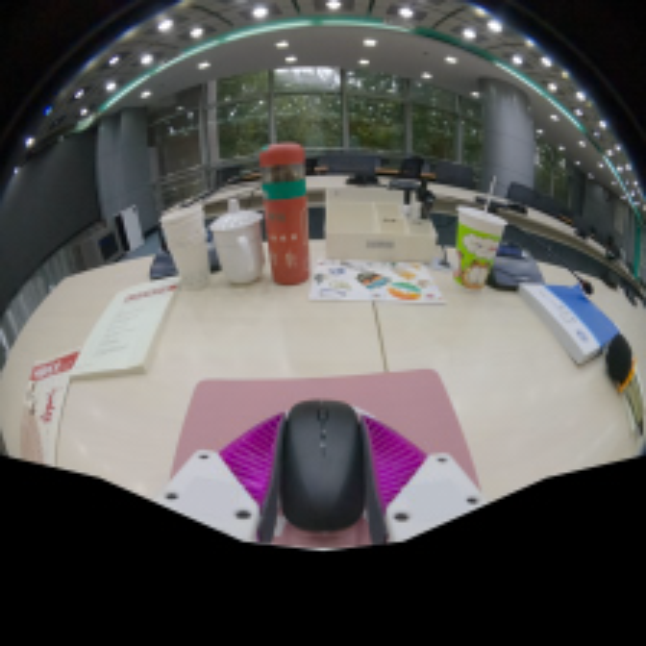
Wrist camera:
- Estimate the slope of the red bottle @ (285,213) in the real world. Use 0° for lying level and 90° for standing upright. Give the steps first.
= Ends: upper (281,144); lower (291,284)
Axis, lower to upper (right, down, forward): x=-0.02, y=-0.82, z=-0.57
Up: x=-0.03, y=-0.78, z=-0.62
Result: 86°
